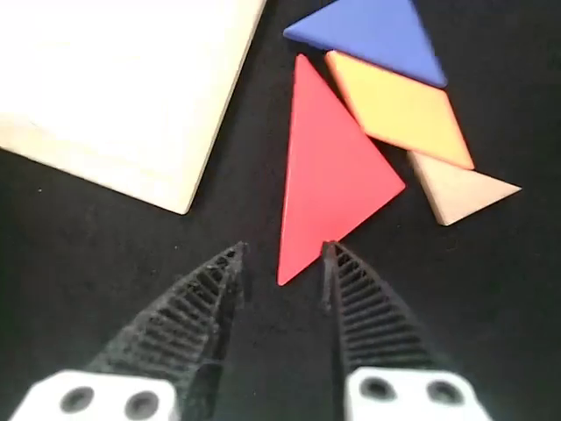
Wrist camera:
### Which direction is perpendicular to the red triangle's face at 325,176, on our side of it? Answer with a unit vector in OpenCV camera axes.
[0.07, 0.20, -0.98]

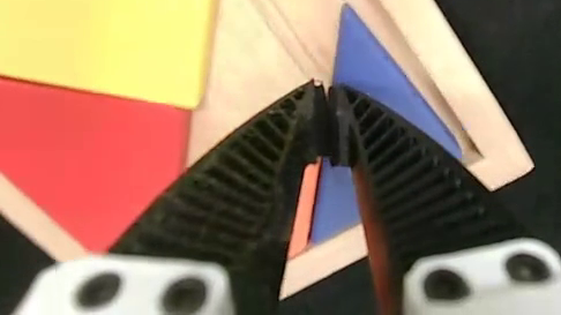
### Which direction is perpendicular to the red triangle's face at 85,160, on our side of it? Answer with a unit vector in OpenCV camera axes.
[-0.11, 0.58, -0.81]

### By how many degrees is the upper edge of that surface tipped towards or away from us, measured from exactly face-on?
38 degrees towards us.

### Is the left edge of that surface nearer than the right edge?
No.

